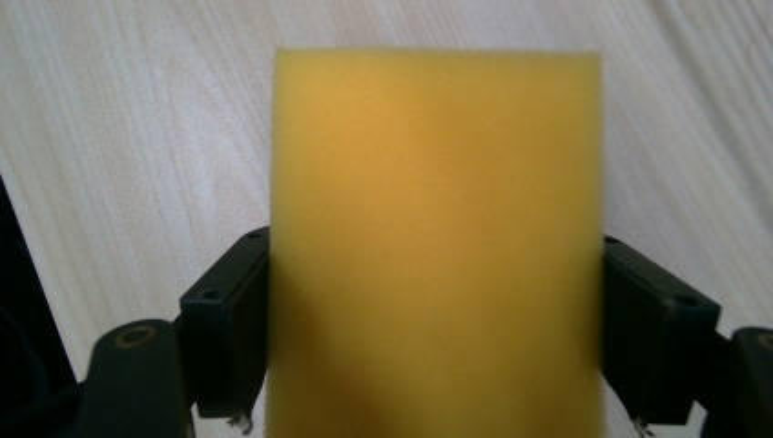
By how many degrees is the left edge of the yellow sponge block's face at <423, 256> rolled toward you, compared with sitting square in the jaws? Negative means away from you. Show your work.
Normal (right, down, forward): x=-0.01, y=0.06, z=-1.00
Line between the fingertips: x=1.00, y=0.01, z=0.01
Result: -1
